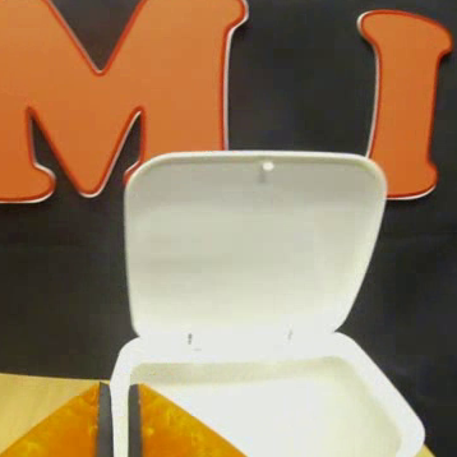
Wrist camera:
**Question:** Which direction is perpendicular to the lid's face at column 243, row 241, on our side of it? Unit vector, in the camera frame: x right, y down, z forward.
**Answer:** x=0.21, y=0.41, z=-0.89

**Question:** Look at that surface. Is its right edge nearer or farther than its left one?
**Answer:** Farther.

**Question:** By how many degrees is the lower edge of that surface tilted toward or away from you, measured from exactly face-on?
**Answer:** 27 degrees away.

